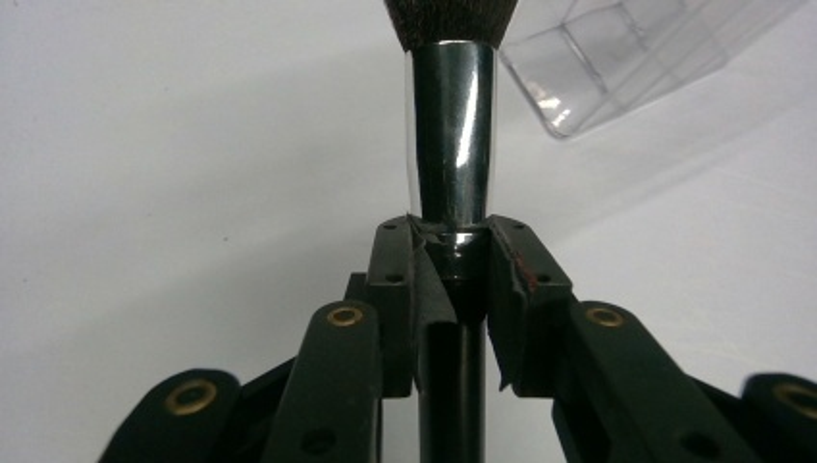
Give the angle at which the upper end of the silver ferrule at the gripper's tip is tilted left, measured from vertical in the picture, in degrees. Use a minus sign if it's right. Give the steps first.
Ends: upper <453, 43>; lower <450, 232>
Result: -1
